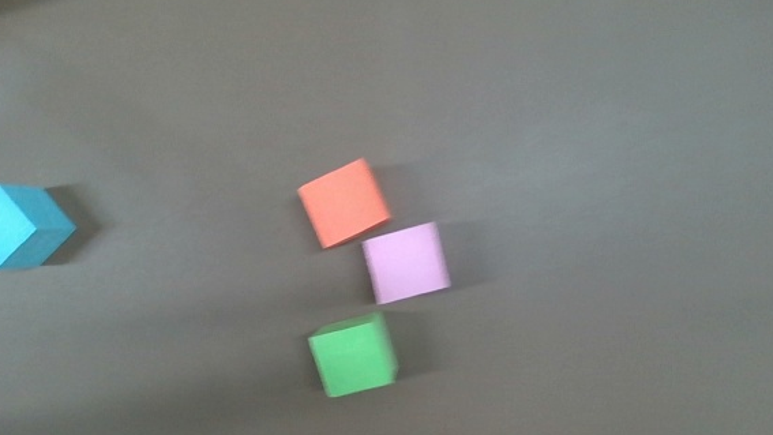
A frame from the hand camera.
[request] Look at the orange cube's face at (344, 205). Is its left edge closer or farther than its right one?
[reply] Farther.
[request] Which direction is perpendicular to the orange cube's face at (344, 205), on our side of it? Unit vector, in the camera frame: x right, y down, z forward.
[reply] [-0.10, 0.03, -0.99]
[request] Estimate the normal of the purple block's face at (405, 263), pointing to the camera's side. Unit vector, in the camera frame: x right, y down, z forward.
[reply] [-0.10, -0.03, -0.99]
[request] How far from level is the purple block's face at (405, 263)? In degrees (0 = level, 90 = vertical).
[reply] 1 degree.
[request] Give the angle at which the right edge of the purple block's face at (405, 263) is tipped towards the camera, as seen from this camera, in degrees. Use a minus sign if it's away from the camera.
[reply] 4
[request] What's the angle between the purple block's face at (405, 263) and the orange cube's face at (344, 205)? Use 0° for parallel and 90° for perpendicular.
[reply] 3 degrees.
